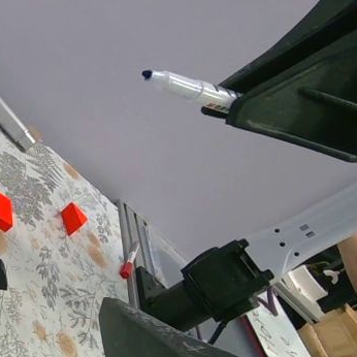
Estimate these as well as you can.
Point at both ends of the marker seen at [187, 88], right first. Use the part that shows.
[234, 104] and [142, 72]
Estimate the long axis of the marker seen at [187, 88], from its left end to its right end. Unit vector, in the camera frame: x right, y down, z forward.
[0.67, 0.19, 0.71]
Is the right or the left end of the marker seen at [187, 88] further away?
the right end
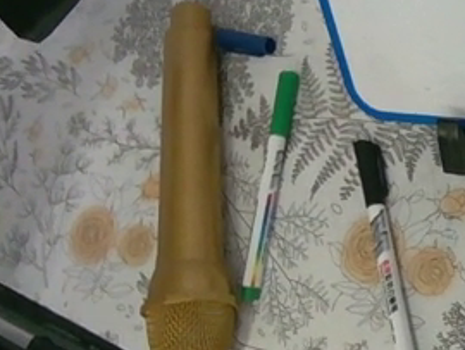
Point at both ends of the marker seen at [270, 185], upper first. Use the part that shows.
[291, 71] and [248, 301]
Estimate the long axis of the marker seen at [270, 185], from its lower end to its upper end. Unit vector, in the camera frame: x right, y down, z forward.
[0.18, -0.96, 0.19]
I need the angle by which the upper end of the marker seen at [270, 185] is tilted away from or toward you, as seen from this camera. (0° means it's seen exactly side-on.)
away from me by 11°
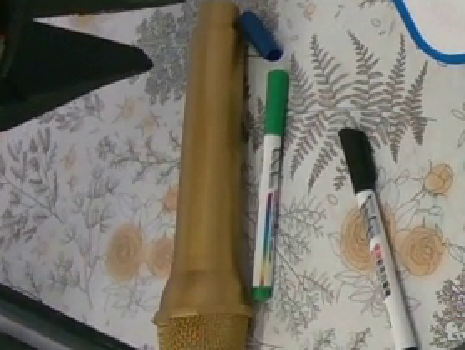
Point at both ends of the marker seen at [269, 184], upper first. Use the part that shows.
[279, 70] and [260, 300]
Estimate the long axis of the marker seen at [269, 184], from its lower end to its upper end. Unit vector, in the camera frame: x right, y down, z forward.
[0.07, -0.98, 0.16]
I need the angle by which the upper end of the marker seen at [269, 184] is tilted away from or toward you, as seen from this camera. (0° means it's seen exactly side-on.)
away from me by 9°
